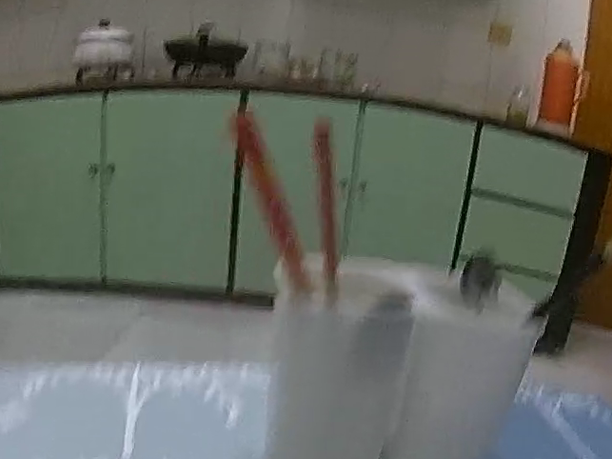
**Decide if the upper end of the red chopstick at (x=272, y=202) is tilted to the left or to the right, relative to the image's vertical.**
To the left

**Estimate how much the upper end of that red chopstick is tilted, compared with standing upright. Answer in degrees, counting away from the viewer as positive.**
-21

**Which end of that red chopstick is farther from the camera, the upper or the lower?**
The lower end

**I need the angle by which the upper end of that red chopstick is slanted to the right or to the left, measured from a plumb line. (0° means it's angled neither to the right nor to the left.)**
To the left by 22°

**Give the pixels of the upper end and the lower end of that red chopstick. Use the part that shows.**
(x=238, y=111) and (x=305, y=295)

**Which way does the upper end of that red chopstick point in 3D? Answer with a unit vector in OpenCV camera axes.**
[-0.25, -0.81, -0.53]

